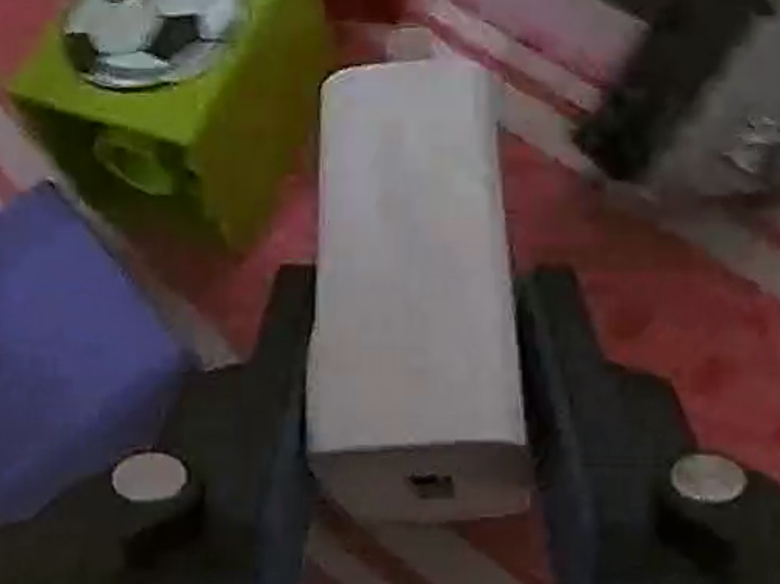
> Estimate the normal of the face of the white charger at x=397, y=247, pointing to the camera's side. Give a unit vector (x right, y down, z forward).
x=-0.14, y=-0.32, z=-0.94
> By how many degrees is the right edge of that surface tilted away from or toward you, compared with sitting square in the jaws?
Toward by 7 degrees
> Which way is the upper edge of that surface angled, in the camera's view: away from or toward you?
Away
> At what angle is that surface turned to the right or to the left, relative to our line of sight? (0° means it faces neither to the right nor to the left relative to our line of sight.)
Left by 8 degrees
